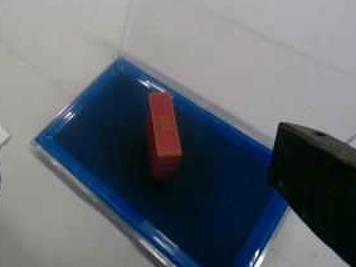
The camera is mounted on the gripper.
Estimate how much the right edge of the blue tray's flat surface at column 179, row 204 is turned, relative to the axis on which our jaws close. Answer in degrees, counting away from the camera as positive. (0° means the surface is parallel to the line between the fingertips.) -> -5
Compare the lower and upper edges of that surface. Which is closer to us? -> The lower edge.
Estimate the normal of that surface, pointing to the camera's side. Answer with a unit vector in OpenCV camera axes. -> [0.14, -0.42, -0.90]
